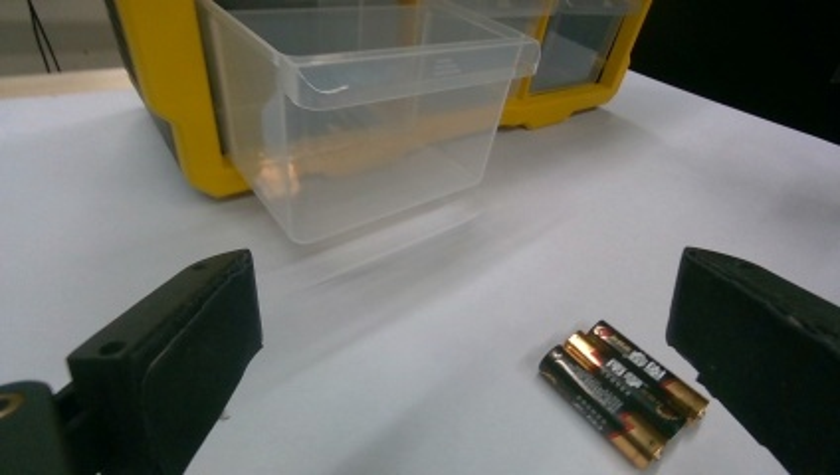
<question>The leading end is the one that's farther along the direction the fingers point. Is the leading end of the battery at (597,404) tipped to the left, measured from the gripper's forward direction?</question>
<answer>Yes</answer>
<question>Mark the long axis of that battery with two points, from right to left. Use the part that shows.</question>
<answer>(657,459) and (545,357)</answer>
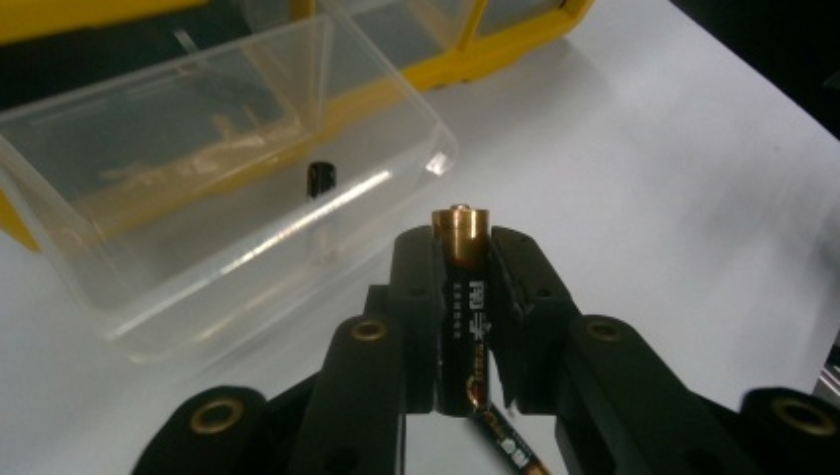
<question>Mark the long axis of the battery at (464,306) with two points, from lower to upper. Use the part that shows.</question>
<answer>(465,415) and (463,204)</answer>
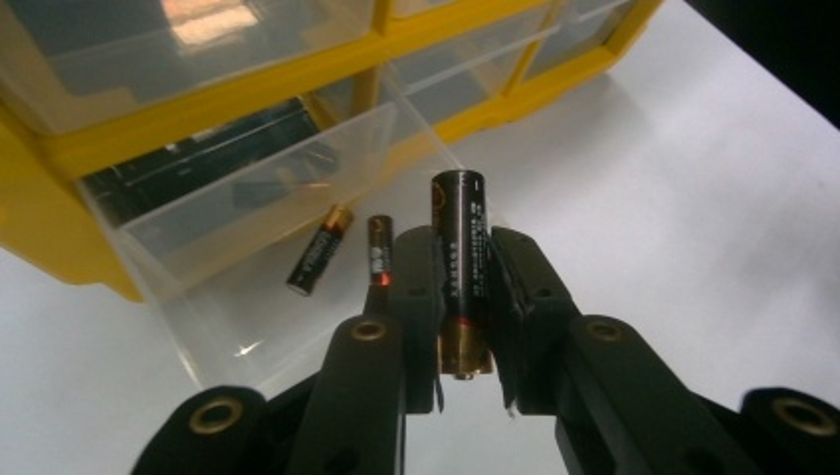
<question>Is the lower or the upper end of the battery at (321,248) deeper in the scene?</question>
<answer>Upper</answer>
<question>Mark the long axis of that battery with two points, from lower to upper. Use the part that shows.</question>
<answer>(296,291) and (346,207)</answer>
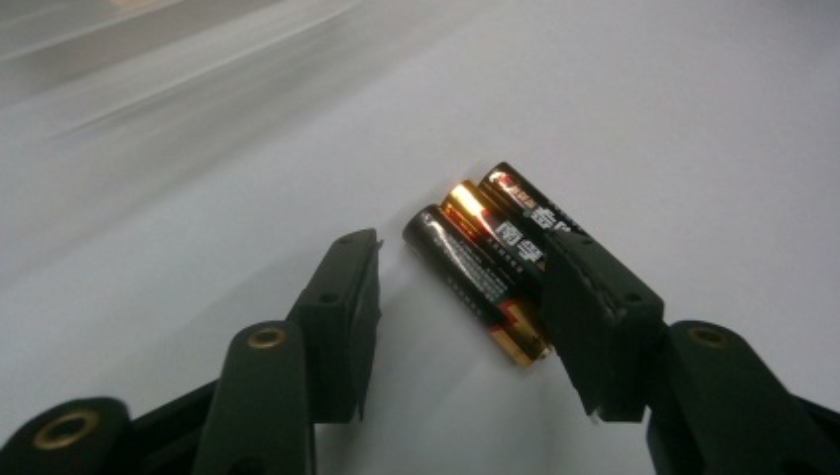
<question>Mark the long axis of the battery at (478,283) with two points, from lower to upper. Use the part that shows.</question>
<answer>(543,357) and (417,214)</answer>
